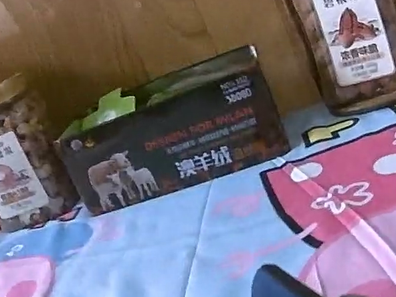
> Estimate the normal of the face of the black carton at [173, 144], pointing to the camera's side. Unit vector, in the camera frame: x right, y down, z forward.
(-0.08, 0.34, -0.94)
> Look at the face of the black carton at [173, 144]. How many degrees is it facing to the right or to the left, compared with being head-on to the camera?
8° to the left
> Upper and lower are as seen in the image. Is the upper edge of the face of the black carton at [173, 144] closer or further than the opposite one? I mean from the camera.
closer
